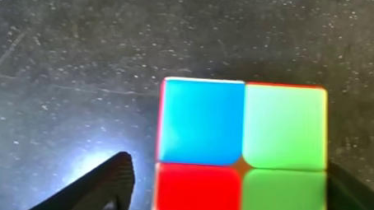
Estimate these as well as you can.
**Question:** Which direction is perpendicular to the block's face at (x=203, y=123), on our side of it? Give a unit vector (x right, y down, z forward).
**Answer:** [-0.13, -0.07, -0.99]

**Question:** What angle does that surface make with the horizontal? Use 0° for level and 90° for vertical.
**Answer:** 3 deg.

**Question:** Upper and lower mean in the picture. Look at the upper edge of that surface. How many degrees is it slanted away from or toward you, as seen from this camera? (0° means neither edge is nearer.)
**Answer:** 0 deg.

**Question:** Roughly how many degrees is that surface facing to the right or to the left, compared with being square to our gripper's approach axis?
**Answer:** 0 deg.

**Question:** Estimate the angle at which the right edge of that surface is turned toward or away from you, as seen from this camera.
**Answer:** Toward by 4 deg.

